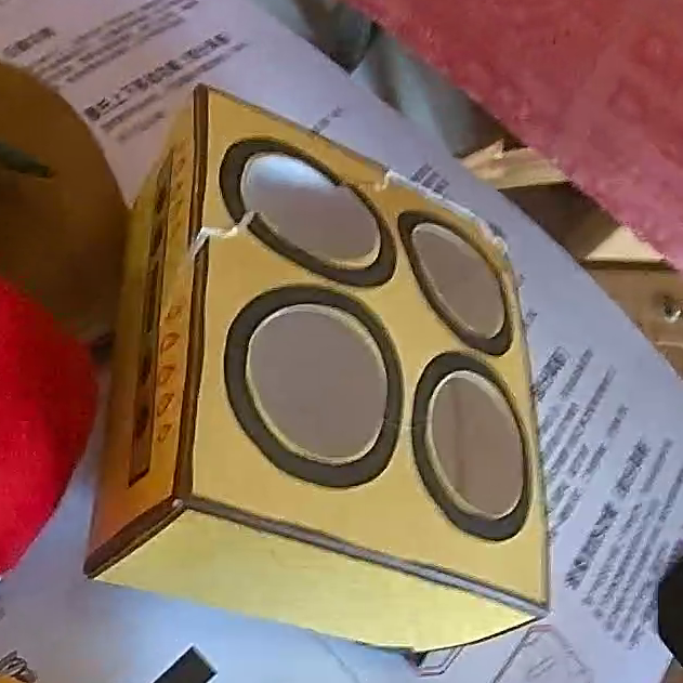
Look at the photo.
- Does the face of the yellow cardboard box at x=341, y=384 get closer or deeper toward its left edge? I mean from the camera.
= closer
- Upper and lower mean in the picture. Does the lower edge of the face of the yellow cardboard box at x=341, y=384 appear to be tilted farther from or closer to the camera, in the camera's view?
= closer
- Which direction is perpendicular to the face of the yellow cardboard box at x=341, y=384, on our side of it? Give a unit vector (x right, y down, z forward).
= [0.54, -0.39, -0.75]
